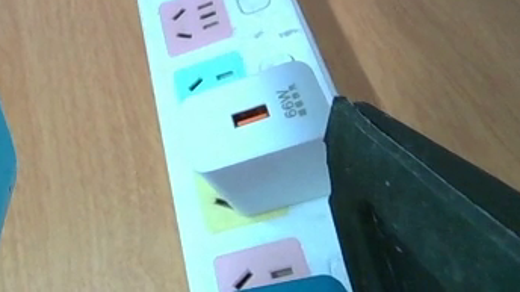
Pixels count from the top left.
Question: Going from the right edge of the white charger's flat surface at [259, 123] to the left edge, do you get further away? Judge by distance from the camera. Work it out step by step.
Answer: Normal (right, down, forward): x=-0.25, y=-0.32, z=-0.91
Result: yes

